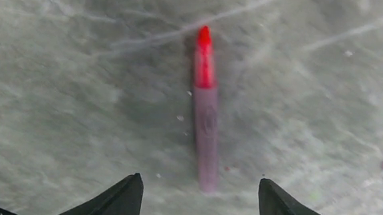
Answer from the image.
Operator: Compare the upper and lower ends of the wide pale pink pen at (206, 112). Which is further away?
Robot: lower
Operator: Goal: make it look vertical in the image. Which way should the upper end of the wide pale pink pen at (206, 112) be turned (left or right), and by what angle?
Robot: turn it right by 2 degrees
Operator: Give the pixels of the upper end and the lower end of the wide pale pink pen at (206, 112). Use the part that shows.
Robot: (203, 26) and (209, 192)
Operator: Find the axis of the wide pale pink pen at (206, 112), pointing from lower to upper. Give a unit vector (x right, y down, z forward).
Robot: (-0.06, -0.75, -0.65)
